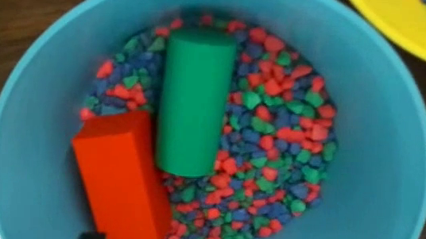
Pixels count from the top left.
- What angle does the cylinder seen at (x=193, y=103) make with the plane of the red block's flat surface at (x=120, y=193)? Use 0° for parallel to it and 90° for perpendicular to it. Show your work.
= Ends: upper (x=204, y=26); lower (x=182, y=176)
Axis, lower to upper (right, down, forward): x=0.15, y=-0.93, z=-0.32
Other normal: x=-0.12, y=0.32, z=-0.94
Result: 1°.
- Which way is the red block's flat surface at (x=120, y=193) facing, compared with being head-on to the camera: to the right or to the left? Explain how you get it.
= Normal (right, down, forward): x=-0.12, y=0.32, z=-0.94
Result: To the left.
